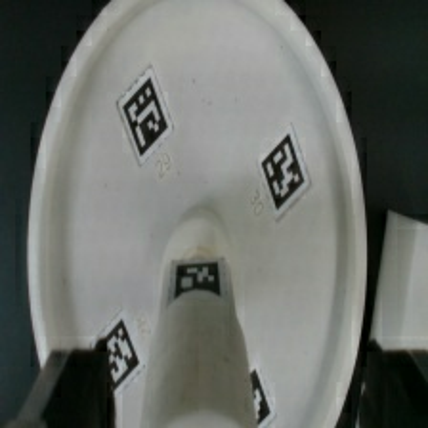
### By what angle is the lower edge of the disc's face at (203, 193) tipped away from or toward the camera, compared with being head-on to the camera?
away by 5°

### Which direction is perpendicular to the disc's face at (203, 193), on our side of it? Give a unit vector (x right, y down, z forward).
(0.02, 0.13, -0.99)

